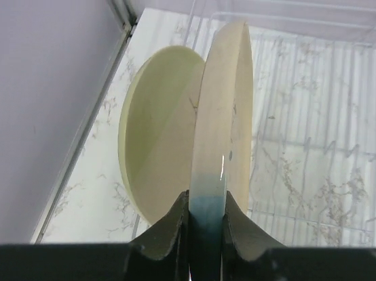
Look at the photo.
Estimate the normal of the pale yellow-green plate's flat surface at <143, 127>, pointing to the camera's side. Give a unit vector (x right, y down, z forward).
(0.84, 0.09, -0.53)

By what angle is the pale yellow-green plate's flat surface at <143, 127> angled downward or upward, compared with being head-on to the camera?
Downward by 5 degrees.

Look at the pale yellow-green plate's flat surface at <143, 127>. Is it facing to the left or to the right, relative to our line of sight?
To the right.

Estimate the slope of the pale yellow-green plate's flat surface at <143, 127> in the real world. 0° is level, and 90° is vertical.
71 degrees.

